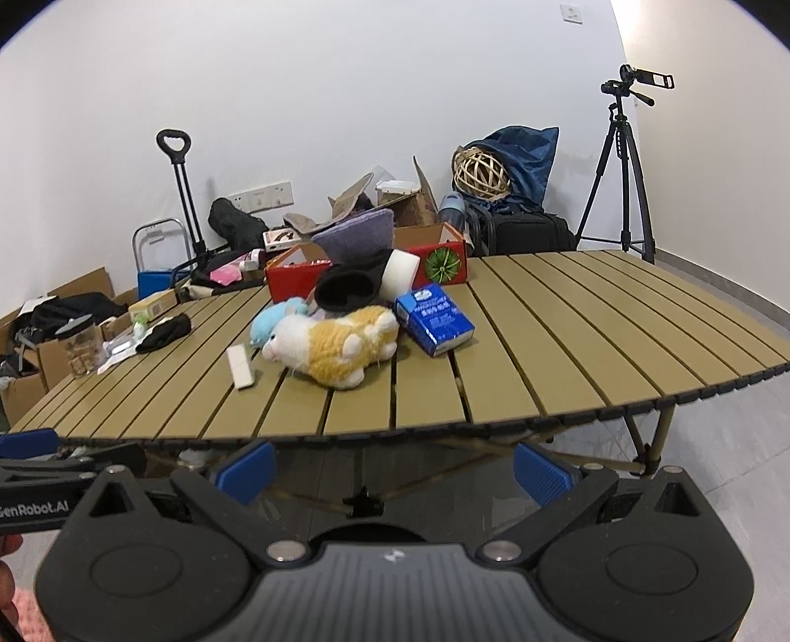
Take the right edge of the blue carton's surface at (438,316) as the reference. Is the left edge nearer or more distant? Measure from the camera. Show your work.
Normal (right, down, forward): (0.09, -0.66, -0.75)
Result: nearer
